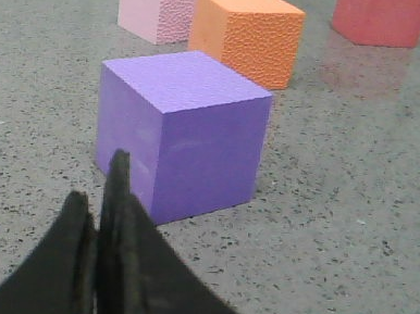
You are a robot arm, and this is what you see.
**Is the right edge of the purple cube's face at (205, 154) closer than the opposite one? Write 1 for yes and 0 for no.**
0

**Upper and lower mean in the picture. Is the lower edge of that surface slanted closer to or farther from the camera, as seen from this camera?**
Farther.

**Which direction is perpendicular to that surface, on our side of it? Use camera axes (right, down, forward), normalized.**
x=0.56, y=0.47, z=-0.68

